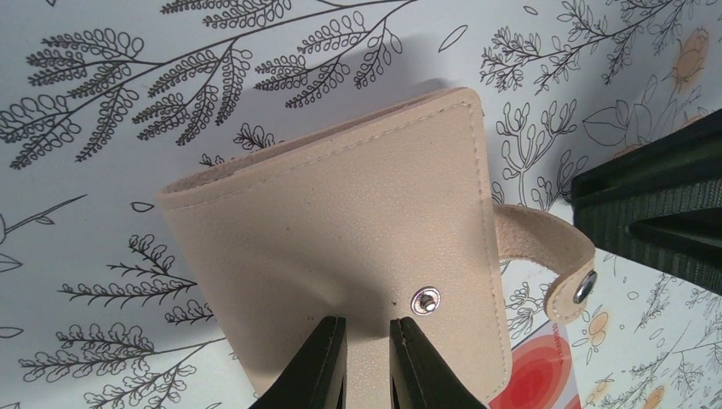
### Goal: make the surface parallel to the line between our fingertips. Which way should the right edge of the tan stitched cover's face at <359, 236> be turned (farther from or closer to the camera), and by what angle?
Turn it closer to the camera by 22°

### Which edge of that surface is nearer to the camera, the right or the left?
Left

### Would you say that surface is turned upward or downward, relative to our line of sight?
Down

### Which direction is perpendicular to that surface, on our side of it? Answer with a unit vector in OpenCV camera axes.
(0.35, 0.33, -0.88)

